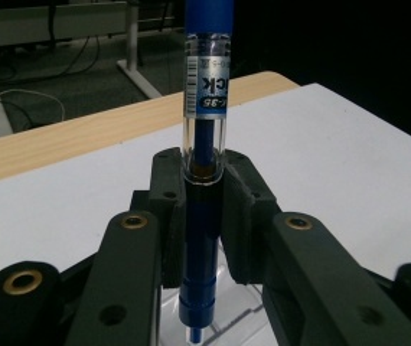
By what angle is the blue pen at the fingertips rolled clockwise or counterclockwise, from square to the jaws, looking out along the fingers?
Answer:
1° clockwise
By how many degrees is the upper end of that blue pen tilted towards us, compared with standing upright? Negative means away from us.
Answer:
-27
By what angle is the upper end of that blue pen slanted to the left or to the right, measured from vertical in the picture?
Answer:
2° to the right
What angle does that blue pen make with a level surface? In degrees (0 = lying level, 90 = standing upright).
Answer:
61°
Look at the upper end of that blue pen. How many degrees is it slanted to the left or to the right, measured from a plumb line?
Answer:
14° to the left
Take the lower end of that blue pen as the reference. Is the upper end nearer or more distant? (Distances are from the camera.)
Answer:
nearer
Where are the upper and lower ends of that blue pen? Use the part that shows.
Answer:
(210, 0) and (196, 344)
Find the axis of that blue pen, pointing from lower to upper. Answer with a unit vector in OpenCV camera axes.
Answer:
x=0.04, y=-0.97, z=-0.25
